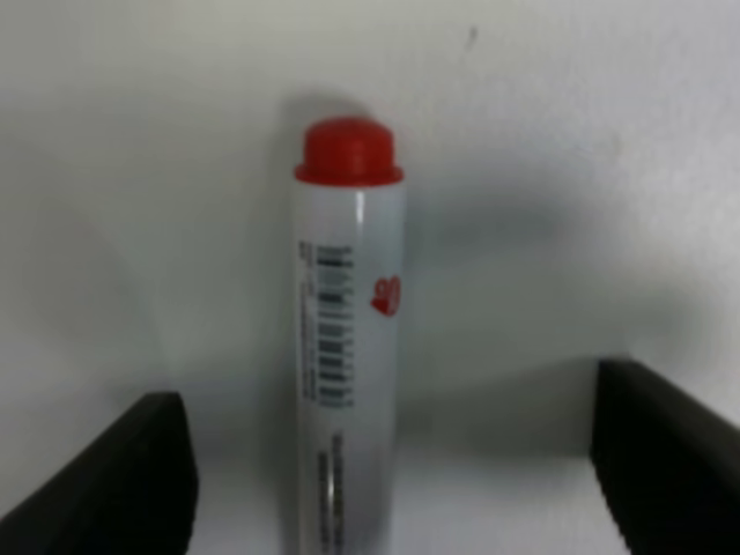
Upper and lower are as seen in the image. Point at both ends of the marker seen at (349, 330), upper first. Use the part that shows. (356, 118) and (341, 554)
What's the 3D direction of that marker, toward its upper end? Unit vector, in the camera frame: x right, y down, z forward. [0.04, -0.94, -0.34]
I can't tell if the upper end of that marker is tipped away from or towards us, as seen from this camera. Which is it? Towards us.
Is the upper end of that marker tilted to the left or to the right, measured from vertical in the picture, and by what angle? To the right by 2 degrees.
